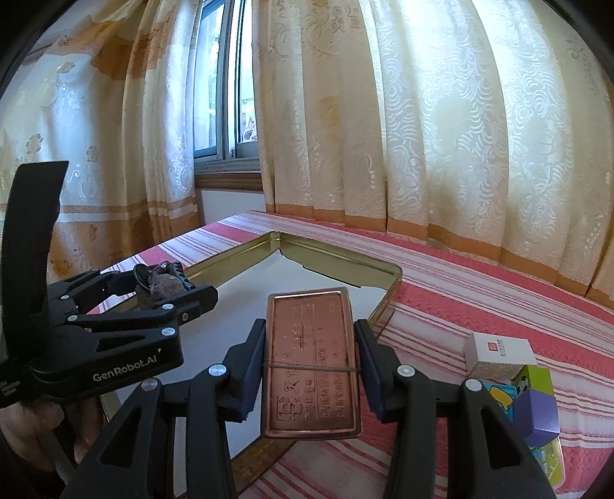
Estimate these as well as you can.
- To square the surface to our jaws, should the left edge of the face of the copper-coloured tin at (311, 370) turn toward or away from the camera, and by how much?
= turn it 6 deg toward the camera
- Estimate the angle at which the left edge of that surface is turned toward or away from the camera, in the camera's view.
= 6 deg away
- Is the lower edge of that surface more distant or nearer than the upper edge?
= nearer
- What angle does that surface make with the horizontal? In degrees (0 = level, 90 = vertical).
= 21 deg
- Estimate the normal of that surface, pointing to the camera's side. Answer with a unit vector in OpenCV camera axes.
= x=-0.11, y=-0.71, z=-0.69
